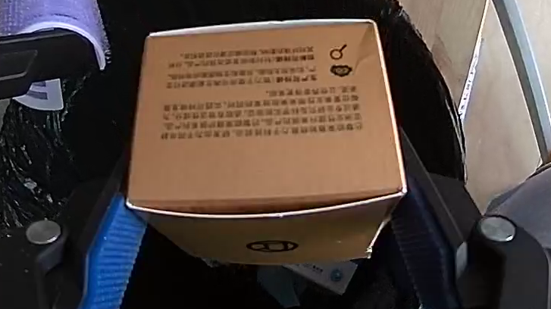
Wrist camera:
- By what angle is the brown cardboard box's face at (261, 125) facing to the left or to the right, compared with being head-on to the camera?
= To the left by 6°
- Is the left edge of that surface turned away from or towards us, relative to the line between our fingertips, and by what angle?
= Away from us by 4°
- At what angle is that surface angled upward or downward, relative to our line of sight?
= Upward by 25°
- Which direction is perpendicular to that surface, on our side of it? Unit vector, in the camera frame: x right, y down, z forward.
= [-0.06, -0.37, -0.93]
